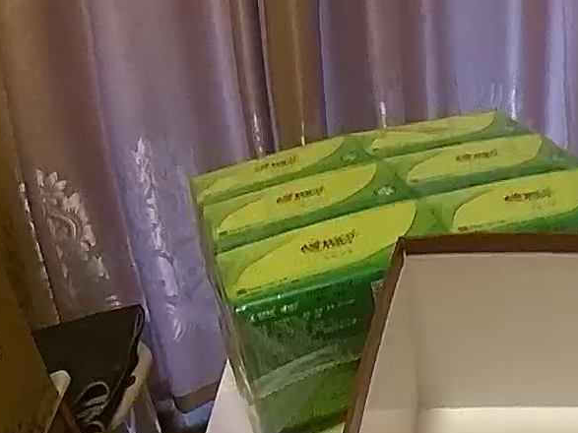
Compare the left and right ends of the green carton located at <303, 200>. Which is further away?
Right

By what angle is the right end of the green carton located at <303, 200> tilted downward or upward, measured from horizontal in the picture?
17 degrees up

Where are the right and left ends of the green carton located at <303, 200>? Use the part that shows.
<405, 173> and <203, 234>

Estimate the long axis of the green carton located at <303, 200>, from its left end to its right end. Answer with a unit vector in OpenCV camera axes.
x=0.94, y=-0.27, z=0.21

